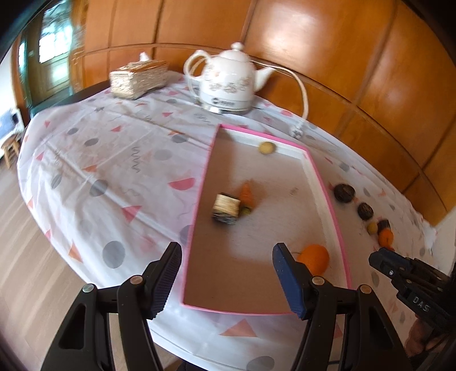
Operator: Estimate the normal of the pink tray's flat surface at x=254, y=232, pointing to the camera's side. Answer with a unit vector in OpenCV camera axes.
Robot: [0.22, -0.67, -0.71]
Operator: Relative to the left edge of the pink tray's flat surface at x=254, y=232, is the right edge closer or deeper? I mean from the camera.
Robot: Deeper
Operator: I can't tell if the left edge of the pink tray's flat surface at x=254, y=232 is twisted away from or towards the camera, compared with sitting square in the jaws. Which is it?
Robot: Towards the camera
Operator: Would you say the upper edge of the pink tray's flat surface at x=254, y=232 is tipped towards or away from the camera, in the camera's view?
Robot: Away from the camera
